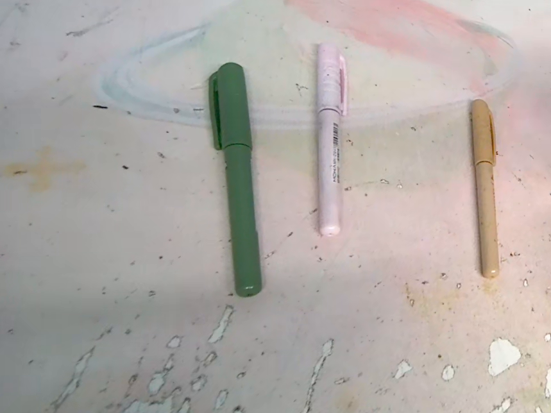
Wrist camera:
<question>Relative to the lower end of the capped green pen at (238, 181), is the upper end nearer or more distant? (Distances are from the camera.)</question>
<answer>More distant</answer>
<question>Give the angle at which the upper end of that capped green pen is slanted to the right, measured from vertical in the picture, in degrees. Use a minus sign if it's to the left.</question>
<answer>-6</answer>
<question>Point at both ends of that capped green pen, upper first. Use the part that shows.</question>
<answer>(225, 62) and (249, 296)</answer>
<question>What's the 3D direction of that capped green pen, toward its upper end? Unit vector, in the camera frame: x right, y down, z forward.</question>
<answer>x=-0.11, y=-0.85, z=0.51</answer>
